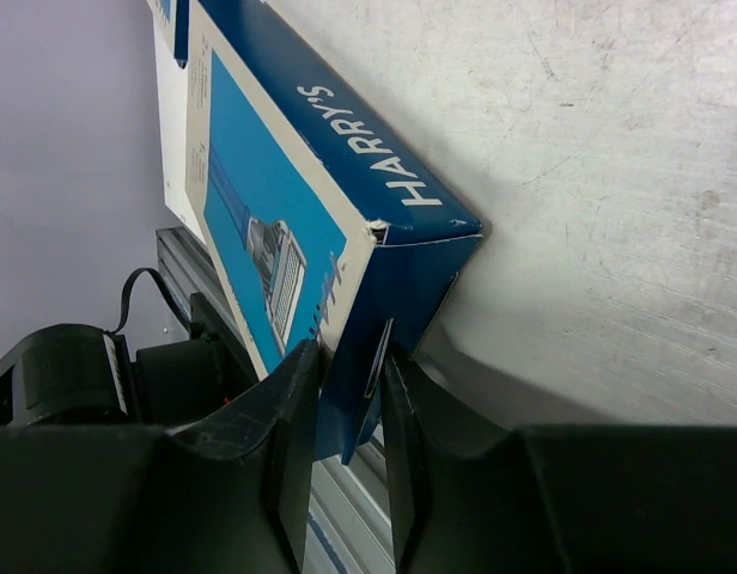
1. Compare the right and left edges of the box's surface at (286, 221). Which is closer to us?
right
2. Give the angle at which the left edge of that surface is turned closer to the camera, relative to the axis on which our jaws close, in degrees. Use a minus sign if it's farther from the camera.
-60
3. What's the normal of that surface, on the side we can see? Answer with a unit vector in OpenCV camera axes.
[-0.84, 0.13, -0.52]
